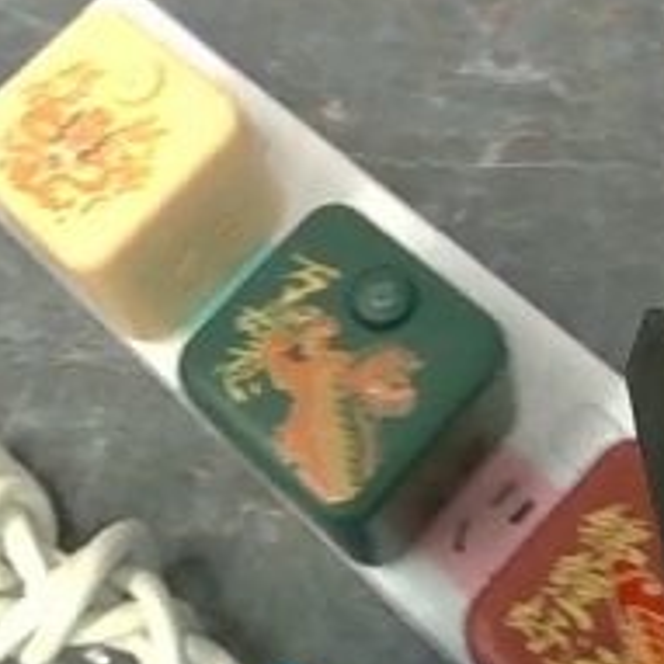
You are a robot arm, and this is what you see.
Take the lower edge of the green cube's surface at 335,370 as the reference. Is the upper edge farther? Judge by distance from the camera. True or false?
True.

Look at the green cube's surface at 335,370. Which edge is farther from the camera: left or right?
Left.

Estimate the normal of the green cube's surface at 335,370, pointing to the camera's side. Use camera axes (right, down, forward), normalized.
x=-0.17, y=-0.33, z=-0.93

